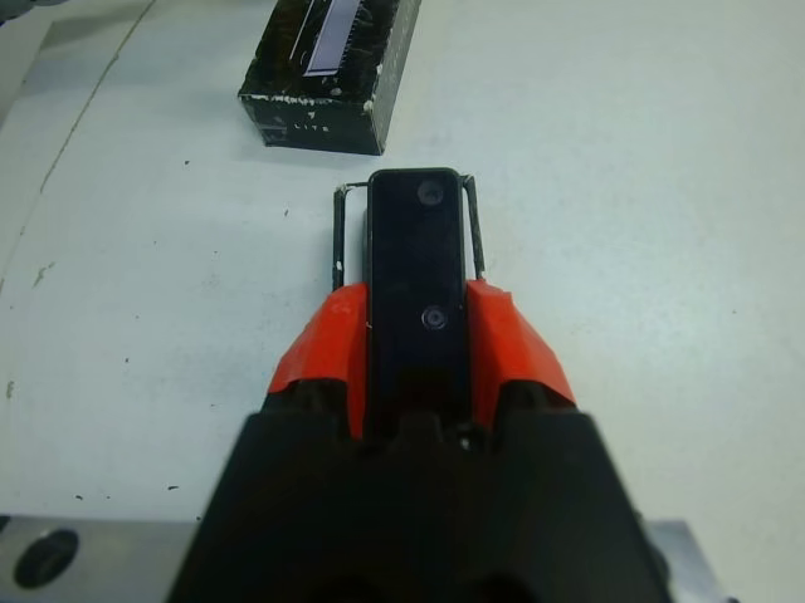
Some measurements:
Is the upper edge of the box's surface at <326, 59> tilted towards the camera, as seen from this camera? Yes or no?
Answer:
no
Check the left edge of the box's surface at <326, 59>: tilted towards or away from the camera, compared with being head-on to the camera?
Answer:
away
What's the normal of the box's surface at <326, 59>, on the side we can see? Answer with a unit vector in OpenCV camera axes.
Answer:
x=-0.10, y=-0.34, z=-0.94
